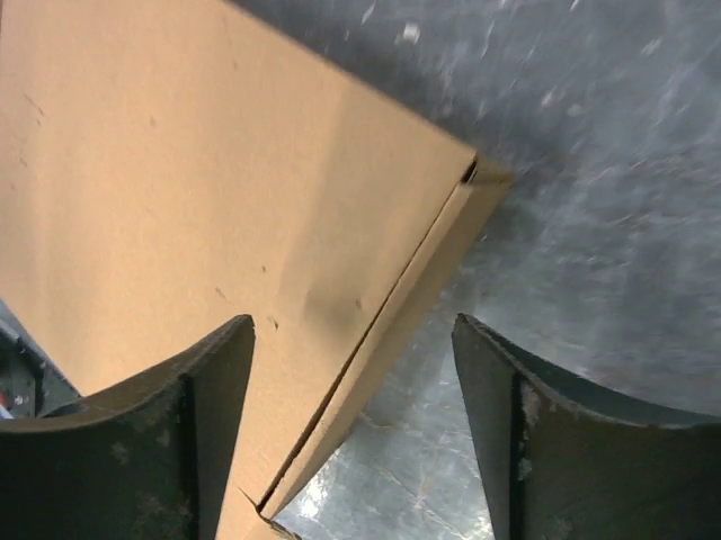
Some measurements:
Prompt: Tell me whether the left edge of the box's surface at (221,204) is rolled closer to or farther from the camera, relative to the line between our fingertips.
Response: Farther

